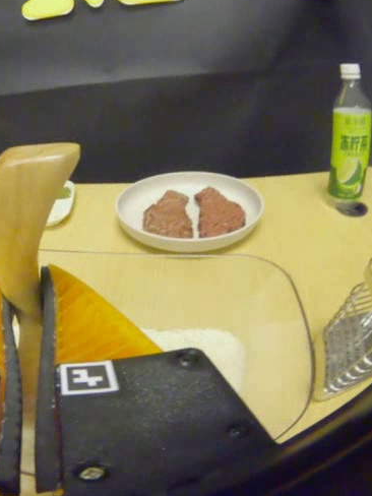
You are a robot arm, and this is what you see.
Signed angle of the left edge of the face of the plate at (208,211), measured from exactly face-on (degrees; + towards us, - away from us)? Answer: 2
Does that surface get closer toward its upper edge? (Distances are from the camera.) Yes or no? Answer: no
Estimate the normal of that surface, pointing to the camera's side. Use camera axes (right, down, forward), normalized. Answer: [0.02, -0.78, -0.62]
